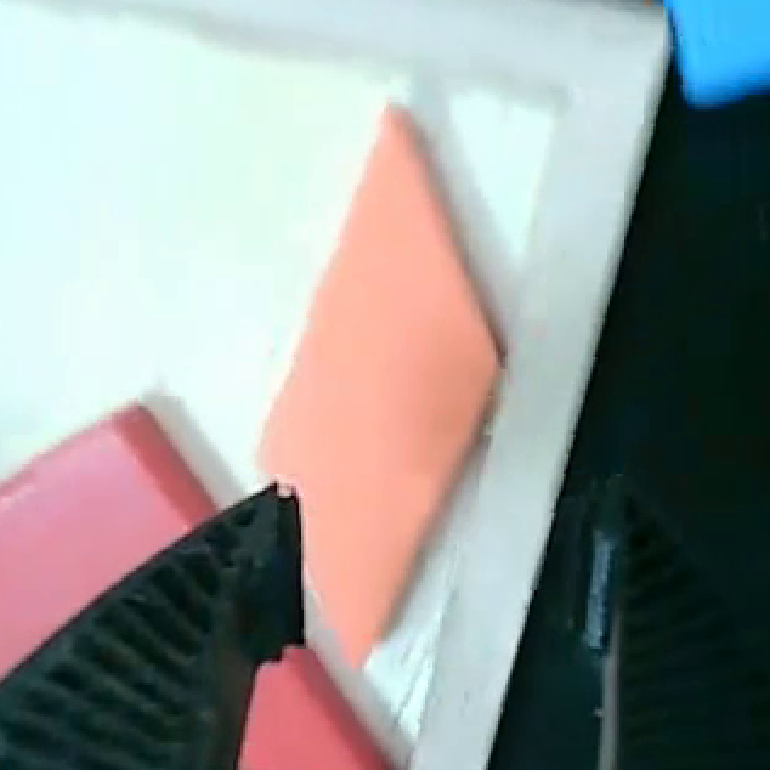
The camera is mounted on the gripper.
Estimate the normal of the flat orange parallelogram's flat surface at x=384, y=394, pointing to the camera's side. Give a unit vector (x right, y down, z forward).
x=-0.13, y=0.25, z=-0.96
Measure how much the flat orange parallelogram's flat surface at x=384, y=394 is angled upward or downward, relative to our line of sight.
15 deg downward.
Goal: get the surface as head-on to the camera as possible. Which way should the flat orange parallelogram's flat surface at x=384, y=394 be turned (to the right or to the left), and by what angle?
Turn it 8 deg to the right.
